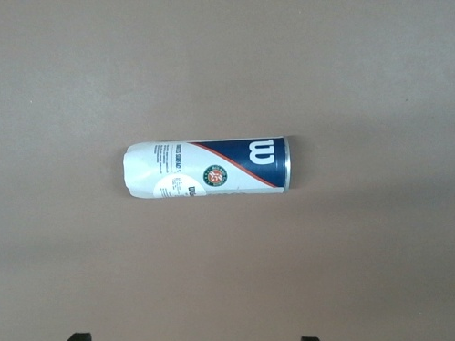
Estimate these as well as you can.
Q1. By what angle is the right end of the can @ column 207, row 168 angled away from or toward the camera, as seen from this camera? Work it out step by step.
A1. Ends: right column 289, row 164; left column 123, row 172
Axis, left to right (right, down, forward): x=1.00, y=-0.04, z=-0.02
Result: 5 degrees toward the camera

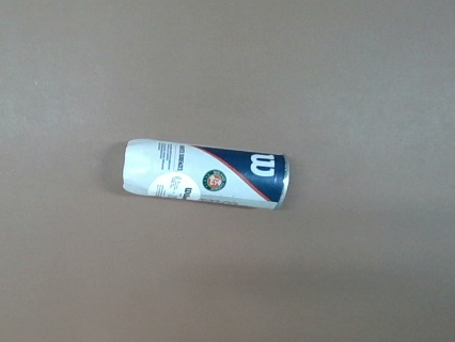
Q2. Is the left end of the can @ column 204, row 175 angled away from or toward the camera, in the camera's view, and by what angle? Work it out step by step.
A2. Ends: left column 123, row 165; right column 288, row 184
Axis, right to left (right, down, forward): x=-0.98, y=-0.13, z=-0.15
Result: 6 degrees toward the camera

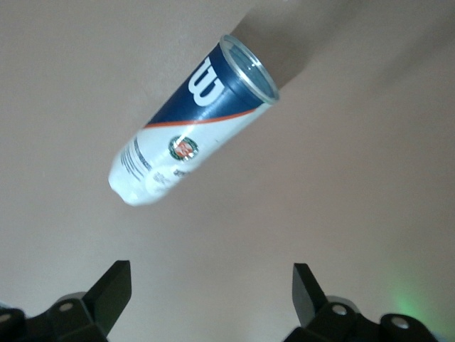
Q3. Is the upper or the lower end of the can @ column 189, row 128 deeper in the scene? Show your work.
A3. Ends: upper column 258, row 59; lower column 121, row 198
Axis, lower to upper (right, down, forward): x=0.68, y=-0.54, z=-0.51
Result: the lower end

